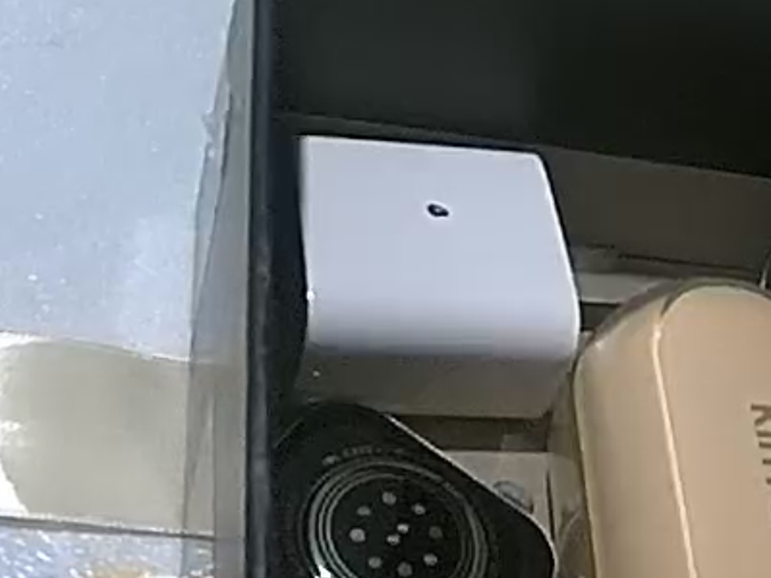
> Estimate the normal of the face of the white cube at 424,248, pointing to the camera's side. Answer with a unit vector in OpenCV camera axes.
x=0.23, y=-0.60, z=-0.77
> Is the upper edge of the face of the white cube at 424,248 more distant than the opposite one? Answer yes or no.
Yes
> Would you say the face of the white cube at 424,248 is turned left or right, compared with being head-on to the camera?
Right
